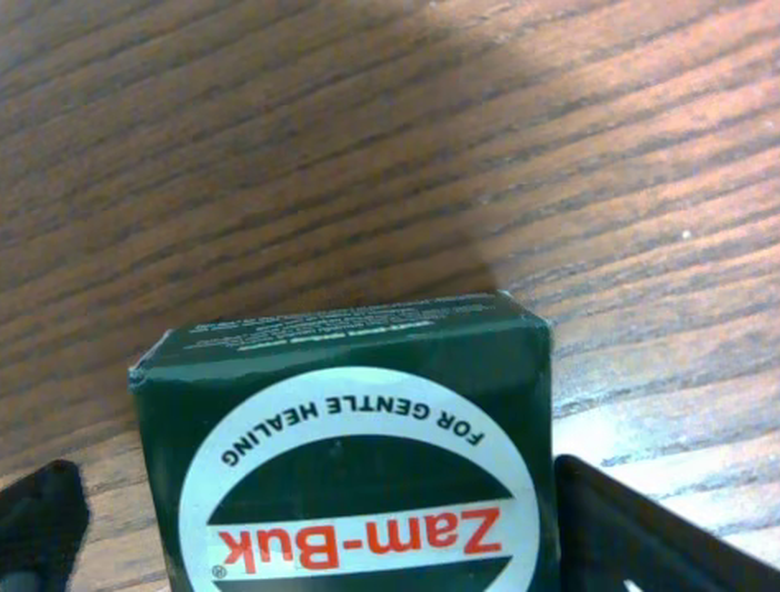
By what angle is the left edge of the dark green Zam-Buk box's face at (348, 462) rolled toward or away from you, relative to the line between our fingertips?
Away by 1 deg
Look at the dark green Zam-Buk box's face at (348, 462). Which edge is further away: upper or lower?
Lower
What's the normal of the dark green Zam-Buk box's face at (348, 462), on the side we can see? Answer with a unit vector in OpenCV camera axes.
(0.13, 0.18, -0.98)
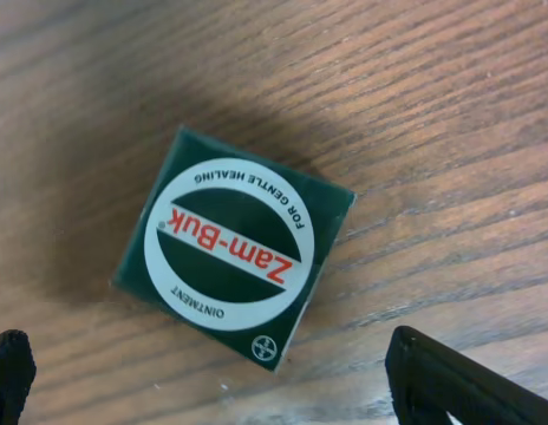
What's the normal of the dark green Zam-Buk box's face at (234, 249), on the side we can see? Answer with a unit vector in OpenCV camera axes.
(-0.01, -0.07, -1.00)
